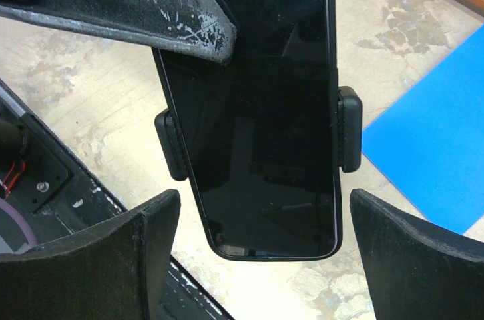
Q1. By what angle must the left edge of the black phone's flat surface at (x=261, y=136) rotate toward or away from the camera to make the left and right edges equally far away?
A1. turn it 7 degrees toward the camera

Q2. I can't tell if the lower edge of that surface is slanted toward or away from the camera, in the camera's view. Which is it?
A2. away

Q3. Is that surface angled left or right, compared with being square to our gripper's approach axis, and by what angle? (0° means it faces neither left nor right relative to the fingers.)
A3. 6 degrees left

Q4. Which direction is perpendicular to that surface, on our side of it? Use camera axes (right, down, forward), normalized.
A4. [-0.17, 0.44, -0.88]

